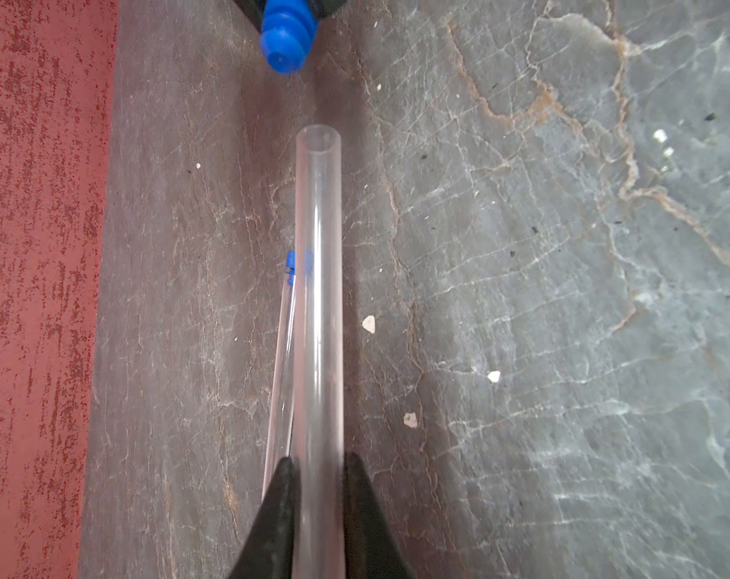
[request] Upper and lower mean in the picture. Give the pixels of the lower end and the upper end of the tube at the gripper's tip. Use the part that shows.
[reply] (316, 578) and (321, 125)
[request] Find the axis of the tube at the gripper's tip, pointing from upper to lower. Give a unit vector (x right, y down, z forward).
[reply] [0.02, 0.98, -0.21]
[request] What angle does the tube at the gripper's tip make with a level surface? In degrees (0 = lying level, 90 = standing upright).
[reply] 4°
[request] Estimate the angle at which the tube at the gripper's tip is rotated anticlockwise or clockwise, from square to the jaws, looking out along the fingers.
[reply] 1° clockwise
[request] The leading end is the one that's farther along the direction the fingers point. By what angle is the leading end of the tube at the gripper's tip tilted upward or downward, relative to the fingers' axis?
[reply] 51° upward
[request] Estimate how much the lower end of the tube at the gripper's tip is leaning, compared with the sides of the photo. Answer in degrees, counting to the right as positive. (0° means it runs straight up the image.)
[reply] -1
